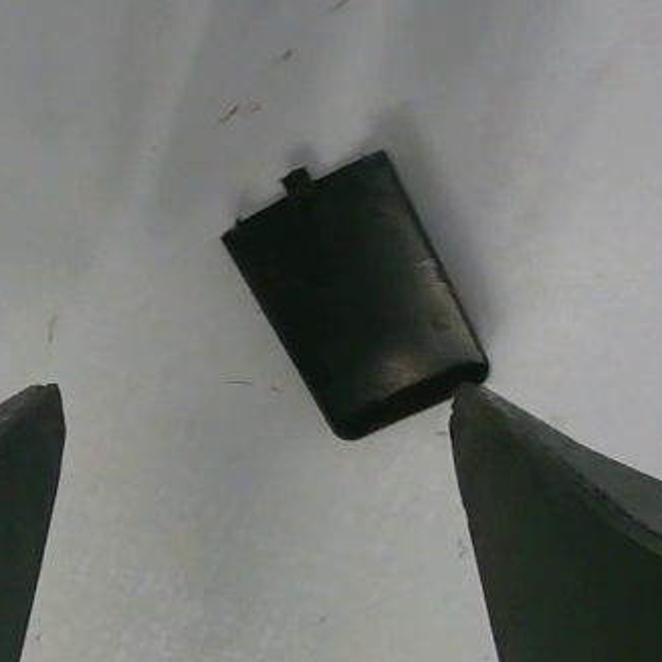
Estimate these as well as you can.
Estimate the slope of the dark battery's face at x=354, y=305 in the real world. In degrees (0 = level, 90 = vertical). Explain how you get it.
Normal (right, down, forward): x=-0.01, y=0.31, z=-0.95
Up: x=0.03, y=0.37, z=-0.93
Result: 4°
